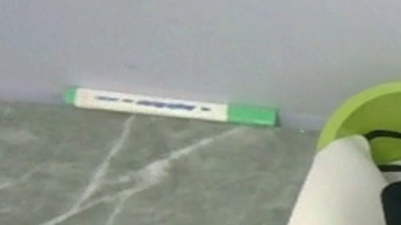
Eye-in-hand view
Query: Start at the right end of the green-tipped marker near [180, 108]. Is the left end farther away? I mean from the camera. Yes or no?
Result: yes
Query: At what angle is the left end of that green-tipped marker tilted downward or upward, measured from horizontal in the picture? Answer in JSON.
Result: {"direction": "up", "degrees": 6}
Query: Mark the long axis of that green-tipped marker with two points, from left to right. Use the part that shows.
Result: [64, 97] and [280, 118]
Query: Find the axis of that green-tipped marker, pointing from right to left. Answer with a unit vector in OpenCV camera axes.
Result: [-0.98, -0.06, 0.19]
